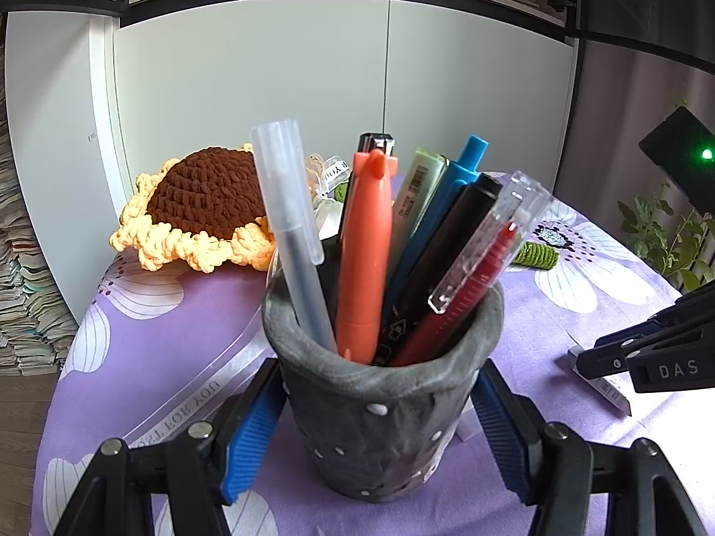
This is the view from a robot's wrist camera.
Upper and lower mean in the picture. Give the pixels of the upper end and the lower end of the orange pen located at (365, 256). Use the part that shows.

(376, 149) and (355, 363)

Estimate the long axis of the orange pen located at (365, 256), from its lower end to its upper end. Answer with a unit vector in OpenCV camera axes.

x=0.08, y=-0.93, z=-0.35

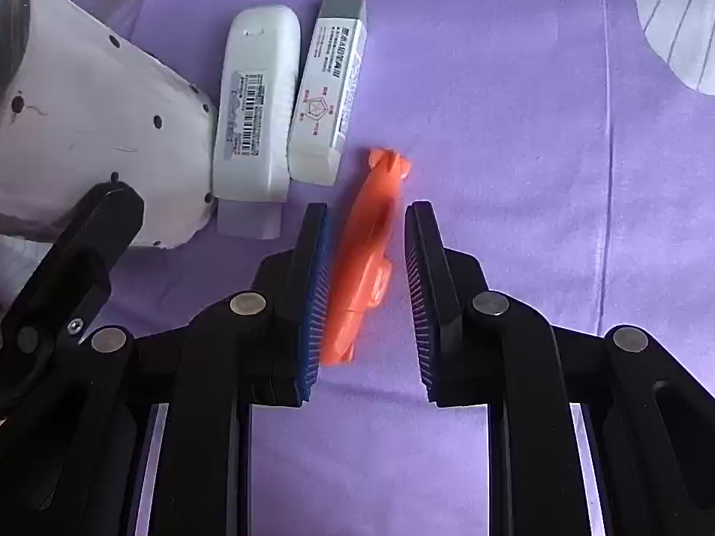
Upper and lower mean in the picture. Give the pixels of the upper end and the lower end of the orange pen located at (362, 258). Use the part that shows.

(390, 149) and (333, 366)

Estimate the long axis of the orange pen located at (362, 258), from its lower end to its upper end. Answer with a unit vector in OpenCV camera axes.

x=0.25, y=-0.97, z=-0.07

